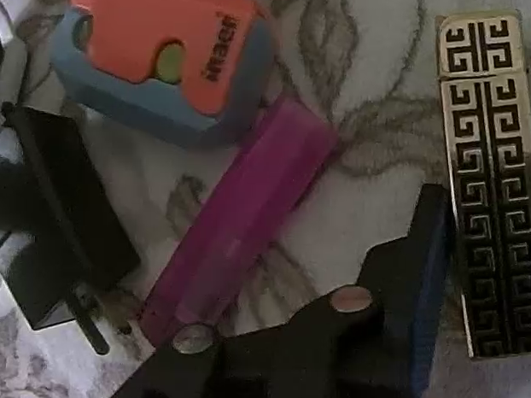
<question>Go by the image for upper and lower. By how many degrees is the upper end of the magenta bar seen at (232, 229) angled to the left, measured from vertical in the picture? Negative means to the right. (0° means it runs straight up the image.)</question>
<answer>-35</answer>
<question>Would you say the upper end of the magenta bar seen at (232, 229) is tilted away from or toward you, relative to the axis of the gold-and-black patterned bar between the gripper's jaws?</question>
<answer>Toward me</answer>
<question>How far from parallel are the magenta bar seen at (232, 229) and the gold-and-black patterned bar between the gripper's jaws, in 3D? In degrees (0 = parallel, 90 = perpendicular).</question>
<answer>41 deg</answer>
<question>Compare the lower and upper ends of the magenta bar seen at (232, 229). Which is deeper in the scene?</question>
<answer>The lower end</answer>
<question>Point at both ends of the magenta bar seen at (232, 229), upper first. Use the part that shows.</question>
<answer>(316, 114) and (154, 346)</answer>
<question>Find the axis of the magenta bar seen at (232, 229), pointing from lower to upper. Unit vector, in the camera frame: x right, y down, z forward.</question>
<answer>[0.59, -0.78, -0.21]</answer>
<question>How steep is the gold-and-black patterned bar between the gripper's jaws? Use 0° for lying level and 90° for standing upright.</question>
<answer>1 deg</answer>
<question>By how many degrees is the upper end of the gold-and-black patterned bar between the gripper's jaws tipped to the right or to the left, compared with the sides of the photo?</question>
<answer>To the left by 5 deg</answer>
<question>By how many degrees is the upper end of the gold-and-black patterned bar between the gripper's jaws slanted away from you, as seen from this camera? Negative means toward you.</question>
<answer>2</answer>
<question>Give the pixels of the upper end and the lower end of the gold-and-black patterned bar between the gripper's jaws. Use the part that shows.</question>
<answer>(476, 11) and (509, 356)</answer>
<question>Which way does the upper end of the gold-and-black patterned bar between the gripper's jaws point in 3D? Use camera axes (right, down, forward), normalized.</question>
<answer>[-0.03, -1.00, 0.02]</answer>
